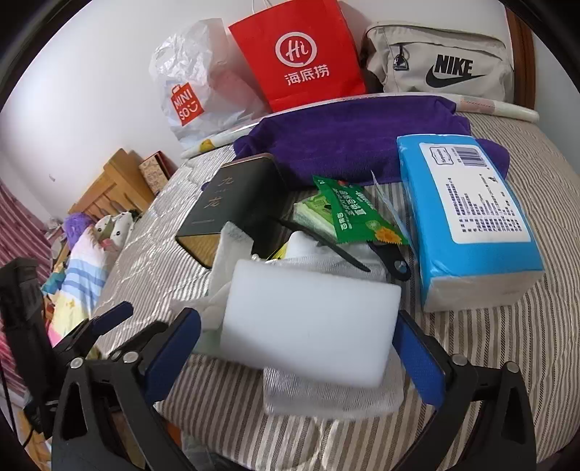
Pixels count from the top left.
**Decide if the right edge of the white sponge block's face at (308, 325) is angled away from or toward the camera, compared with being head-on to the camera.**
Toward the camera

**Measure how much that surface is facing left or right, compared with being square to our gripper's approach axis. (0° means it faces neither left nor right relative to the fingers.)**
17° left

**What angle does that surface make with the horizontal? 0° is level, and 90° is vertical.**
23°

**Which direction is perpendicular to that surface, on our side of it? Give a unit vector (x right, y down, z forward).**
(-0.27, -0.28, -0.92)

